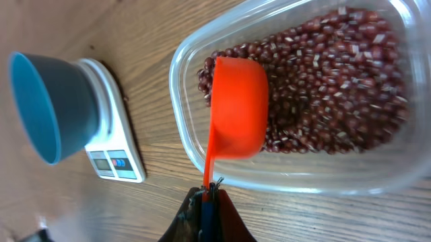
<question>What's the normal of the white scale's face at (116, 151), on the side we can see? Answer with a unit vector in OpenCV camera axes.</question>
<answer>[-0.54, 0.32, -0.78]</answer>
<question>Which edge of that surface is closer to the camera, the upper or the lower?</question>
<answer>The upper edge</answer>
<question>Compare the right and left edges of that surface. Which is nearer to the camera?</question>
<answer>The right edge</answer>
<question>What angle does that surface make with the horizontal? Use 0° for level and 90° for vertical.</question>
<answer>5°</answer>
